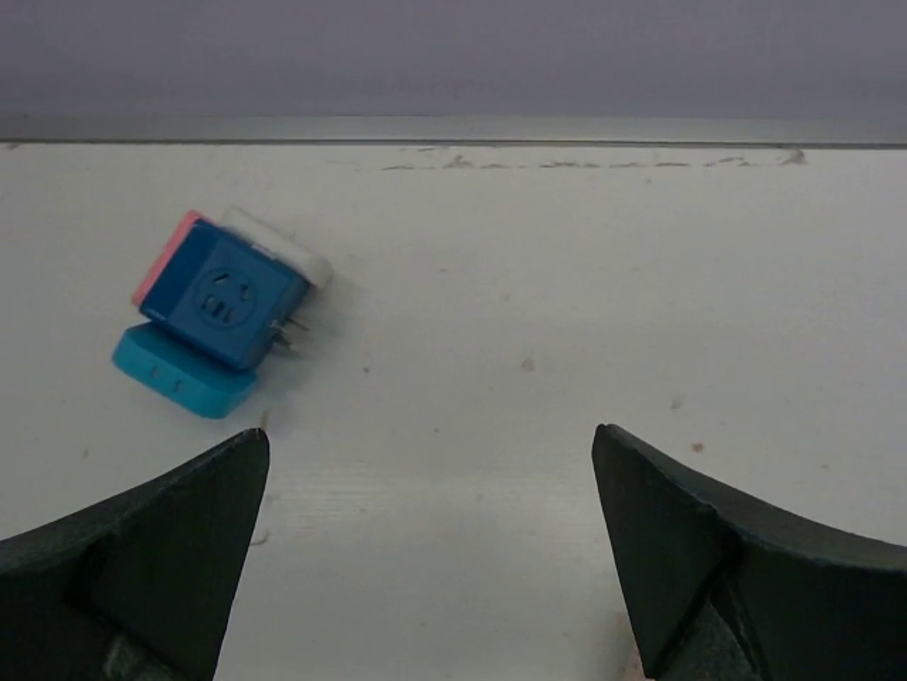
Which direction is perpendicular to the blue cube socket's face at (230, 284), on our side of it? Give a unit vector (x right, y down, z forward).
[0.19, -0.04, -0.98]
